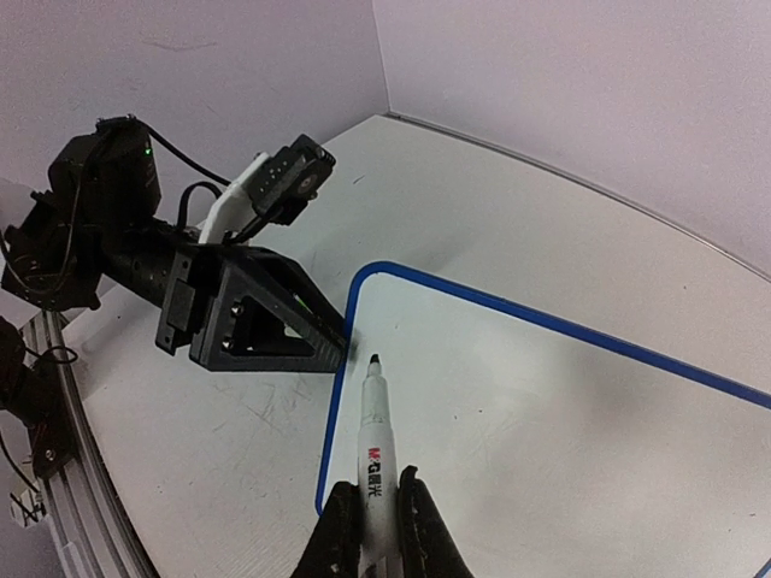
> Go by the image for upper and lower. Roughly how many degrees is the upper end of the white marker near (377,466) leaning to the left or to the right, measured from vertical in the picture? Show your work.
Ends: upper (373,355); lower (382,577)
Result: left by 2°
